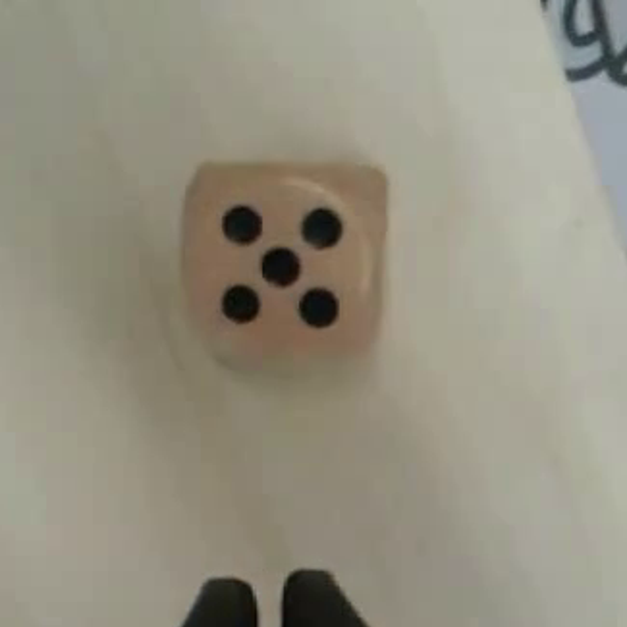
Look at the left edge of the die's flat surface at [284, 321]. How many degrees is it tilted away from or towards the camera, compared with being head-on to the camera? 6 degrees away from the camera
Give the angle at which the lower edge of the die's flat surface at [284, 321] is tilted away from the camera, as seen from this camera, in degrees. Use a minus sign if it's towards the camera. 7
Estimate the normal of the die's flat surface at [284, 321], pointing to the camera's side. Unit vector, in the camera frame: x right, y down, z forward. (-0.07, 0.10, -0.99)
